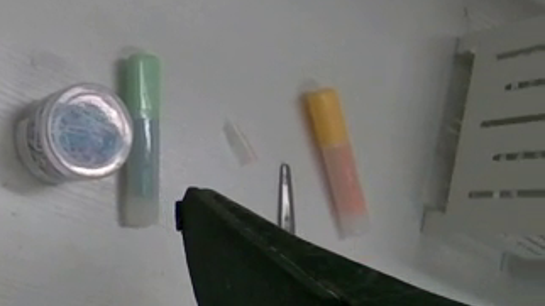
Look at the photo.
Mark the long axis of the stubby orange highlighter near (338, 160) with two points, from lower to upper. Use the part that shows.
(358, 235) and (317, 89)
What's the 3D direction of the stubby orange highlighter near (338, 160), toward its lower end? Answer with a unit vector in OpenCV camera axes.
x=0.25, y=0.95, z=0.16
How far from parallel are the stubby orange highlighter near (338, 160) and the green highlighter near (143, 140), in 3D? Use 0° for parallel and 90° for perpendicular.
19 degrees.
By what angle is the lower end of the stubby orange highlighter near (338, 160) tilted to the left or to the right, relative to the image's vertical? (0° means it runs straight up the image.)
16 degrees right.
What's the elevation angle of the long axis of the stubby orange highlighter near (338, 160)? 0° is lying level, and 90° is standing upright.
3 degrees.
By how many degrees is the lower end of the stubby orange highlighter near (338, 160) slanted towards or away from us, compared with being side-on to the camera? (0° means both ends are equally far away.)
11 degrees away.
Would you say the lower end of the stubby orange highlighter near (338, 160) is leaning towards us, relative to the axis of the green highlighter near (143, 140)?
No.
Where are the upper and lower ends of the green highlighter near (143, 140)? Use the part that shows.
(144, 53) and (143, 227)
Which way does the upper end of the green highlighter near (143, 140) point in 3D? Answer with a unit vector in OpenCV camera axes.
x=0.00, y=-1.00, z=0.04
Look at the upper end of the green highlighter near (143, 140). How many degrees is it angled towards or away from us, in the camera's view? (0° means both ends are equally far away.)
3 degrees away.
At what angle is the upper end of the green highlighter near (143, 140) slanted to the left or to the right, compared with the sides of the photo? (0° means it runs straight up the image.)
0 degrees.
